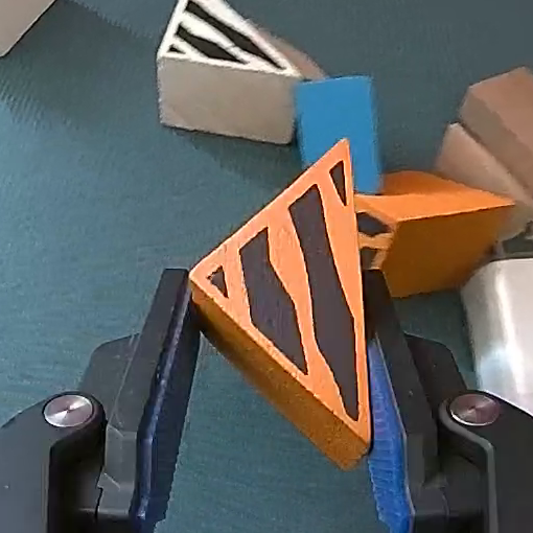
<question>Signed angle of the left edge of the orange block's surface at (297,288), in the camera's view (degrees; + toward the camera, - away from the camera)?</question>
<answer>-3</answer>
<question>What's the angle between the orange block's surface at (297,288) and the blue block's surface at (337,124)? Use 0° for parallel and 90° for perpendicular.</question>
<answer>55°</answer>
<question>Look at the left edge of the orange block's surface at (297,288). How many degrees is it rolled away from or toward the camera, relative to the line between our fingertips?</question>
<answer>Away by 5°</answer>
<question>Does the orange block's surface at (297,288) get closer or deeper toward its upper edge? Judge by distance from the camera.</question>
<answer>Deeper</answer>
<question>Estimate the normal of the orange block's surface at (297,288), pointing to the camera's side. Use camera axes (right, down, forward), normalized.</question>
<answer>x=-0.08, y=-0.51, z=-0.86</answer>
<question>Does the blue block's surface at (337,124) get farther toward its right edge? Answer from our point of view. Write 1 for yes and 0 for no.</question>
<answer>0</answer>
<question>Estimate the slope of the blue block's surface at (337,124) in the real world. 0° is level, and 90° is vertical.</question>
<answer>62°</answer>
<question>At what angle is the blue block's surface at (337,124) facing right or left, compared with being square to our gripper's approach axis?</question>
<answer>Left by 43°</answer>
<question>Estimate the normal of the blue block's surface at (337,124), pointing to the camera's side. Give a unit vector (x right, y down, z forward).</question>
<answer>x=-0.68, y=0.19, z=-0.71</answer>
